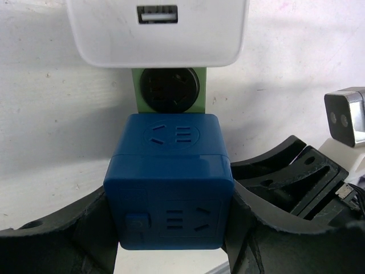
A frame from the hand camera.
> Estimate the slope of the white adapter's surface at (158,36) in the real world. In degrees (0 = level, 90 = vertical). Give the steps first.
Normal (right, down, forward): [0.06, 0.49, -0.87]
Up: [0.48, 0.37, -0.79]
Result: 26 deg
